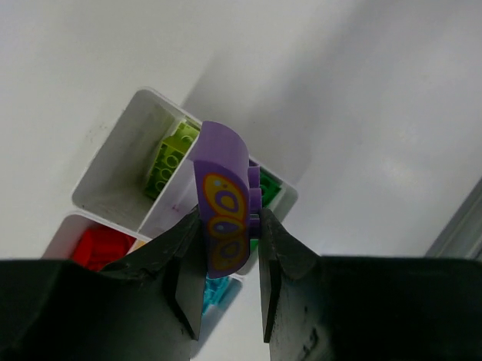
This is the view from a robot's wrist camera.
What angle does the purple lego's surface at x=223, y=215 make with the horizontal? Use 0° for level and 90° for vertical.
30 deg.
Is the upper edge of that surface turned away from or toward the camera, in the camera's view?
Toward.
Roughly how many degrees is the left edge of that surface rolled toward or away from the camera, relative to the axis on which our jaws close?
7 deg toward.
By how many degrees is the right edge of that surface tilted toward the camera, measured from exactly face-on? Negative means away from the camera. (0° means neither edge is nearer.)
-4
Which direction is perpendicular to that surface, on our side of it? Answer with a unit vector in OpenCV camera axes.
(0.09, 0.56, -0.82)
